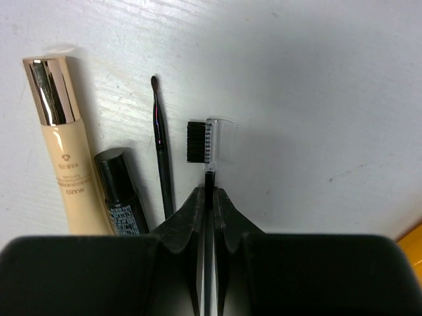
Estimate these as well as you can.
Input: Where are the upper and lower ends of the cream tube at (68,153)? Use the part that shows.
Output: (41,57) and (93,241)
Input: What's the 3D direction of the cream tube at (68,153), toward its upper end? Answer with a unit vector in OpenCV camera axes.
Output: x=-0.03, y=-0.91, z=-0.42
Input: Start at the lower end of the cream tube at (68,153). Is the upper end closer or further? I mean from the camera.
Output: Closer
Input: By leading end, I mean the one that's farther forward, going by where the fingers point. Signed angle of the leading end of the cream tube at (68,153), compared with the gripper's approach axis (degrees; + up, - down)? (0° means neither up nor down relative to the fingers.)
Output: 66
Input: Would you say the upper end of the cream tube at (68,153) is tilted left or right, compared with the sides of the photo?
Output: Left
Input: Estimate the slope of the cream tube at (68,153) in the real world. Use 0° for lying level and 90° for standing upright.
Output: 0°
